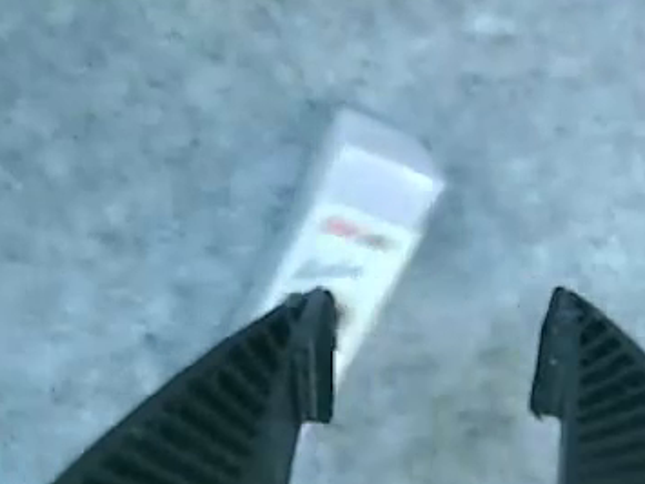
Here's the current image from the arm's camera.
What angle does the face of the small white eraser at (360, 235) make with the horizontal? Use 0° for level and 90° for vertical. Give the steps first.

Normal (right, down, forward): x=-0.08, y=0.55, z=-0.83
Up: x=-0.11, y=0.48, z=-0.87
Result: 5°.

